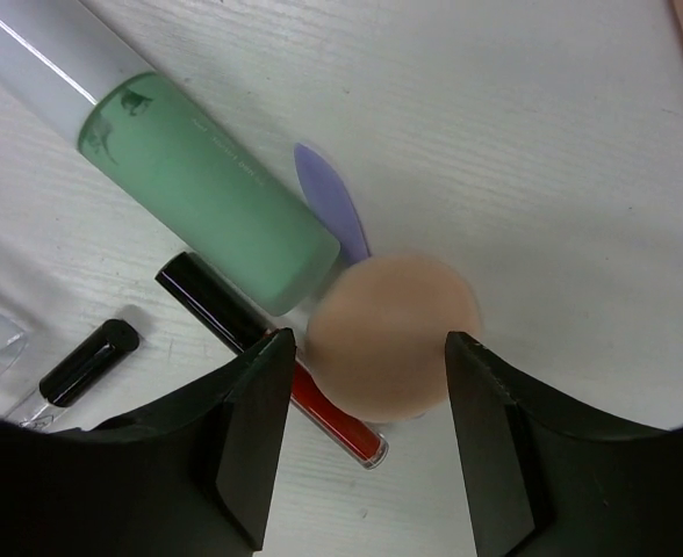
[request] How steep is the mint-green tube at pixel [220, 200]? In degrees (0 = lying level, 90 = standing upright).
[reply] 1 deg
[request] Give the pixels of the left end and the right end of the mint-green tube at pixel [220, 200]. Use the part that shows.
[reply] [103, 99] and [318, 285]
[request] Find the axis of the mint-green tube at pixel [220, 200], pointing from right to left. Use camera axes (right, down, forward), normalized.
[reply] (-0.73, -0.65, -0.21)
